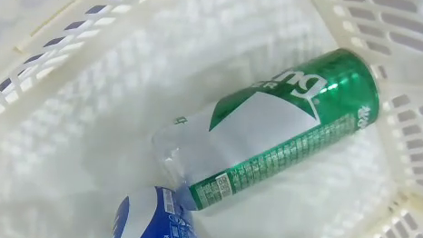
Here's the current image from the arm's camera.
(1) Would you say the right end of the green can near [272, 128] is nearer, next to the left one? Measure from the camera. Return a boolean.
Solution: false
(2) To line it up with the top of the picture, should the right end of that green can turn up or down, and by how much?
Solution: turn it down by 27°
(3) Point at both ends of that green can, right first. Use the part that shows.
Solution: [372, 76] and [170, 179]
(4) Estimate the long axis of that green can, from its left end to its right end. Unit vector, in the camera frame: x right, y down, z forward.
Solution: [0.88, -0.44, 0.15]
